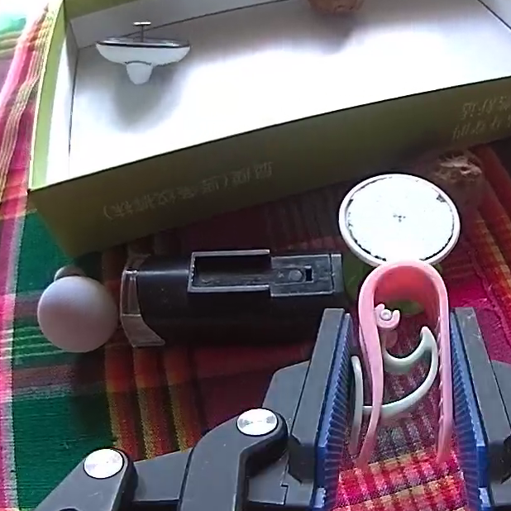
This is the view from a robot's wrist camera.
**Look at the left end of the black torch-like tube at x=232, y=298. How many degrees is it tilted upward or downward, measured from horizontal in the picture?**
3 deg downward

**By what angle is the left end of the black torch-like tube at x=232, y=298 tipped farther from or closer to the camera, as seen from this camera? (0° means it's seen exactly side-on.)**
7 deg farther from the camera

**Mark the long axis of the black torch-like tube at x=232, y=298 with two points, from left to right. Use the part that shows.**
x=119, y=303 and x=346, y=290

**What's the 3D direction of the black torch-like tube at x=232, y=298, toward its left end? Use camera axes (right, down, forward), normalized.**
x=-1.00, y=0.07, z=0.06

